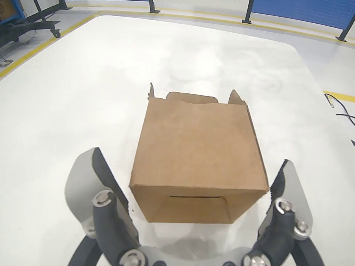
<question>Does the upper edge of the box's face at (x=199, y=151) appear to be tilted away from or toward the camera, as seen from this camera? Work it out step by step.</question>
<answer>Normal (right, down, forward): (-0.02, -0.65, -0.76)
Result: Away from the camera</answer>
